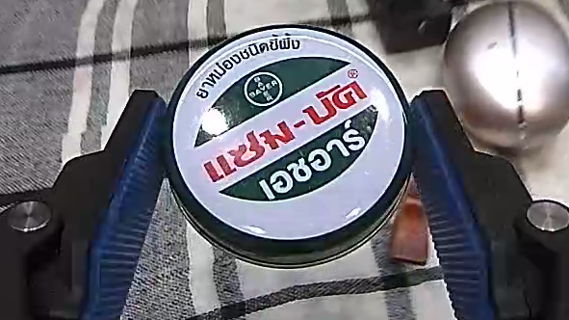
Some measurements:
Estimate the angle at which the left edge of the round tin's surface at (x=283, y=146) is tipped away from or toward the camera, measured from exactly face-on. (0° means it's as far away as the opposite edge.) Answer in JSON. {"direction": "away", "degrees": 3}
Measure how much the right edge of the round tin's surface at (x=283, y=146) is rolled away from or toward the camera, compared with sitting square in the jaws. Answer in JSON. {"direction": "toward", "degrees": 4}
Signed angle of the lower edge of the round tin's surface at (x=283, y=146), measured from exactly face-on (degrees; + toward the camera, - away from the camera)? 21
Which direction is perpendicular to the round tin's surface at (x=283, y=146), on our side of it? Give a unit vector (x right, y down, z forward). (-0.05, -0.33, -0.94)
